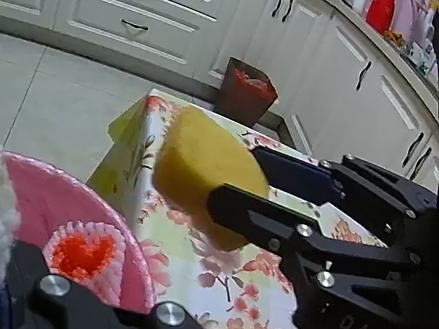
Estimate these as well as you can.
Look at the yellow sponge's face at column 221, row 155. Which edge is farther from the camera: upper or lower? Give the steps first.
Normal (right, down, forward): x=0.69, y=-0.53, z=-0.49
Result: Upper
